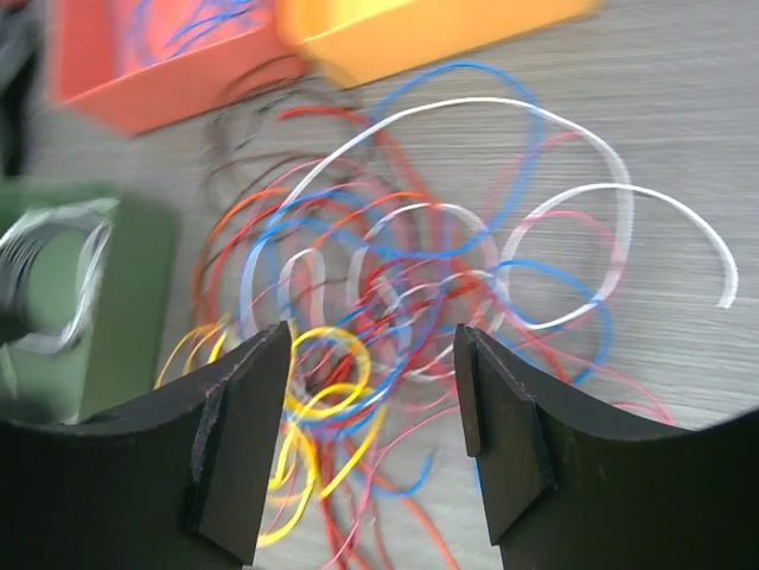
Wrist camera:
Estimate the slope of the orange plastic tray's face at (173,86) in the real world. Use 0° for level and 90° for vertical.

90 deg

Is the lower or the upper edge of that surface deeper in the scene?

the lower edge

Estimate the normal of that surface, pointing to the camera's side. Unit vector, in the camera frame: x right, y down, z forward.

[0.11, 0.97, -0.19]

